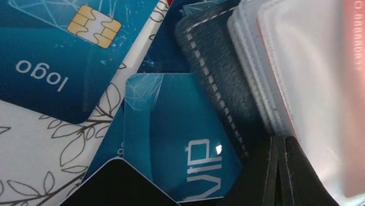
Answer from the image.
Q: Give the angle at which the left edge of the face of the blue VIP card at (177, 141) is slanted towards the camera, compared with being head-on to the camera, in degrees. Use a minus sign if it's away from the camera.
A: 6
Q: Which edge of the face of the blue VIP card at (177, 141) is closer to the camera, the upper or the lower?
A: upper
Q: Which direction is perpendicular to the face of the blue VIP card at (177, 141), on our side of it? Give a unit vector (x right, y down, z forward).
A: x=0.10, y=0.26, z=-0.96
